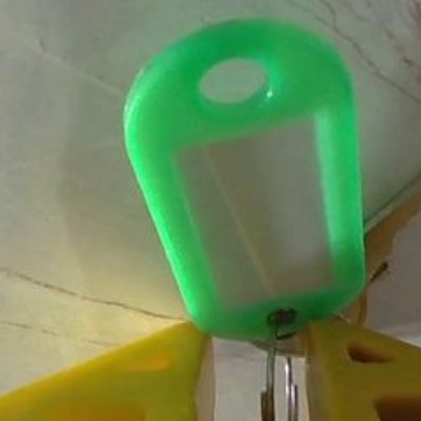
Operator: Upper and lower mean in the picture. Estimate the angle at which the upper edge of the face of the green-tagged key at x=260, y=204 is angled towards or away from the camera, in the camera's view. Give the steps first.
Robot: Normal (right, down, forward): (0.04, 0.69, -0.72)
Result: Towards by 44 degrees.
